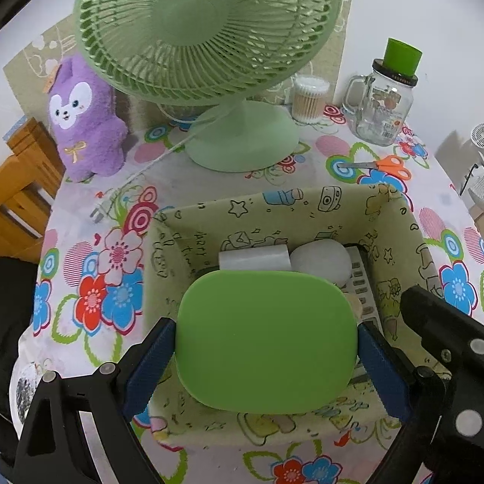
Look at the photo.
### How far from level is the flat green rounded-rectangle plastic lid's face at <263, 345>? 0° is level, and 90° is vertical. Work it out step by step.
Normal (right, down, forward): x=-0.10, y=-0.35, z=-0.93
Up: x=-0.08, y=-0.46, z=-0.88
Result: 7°

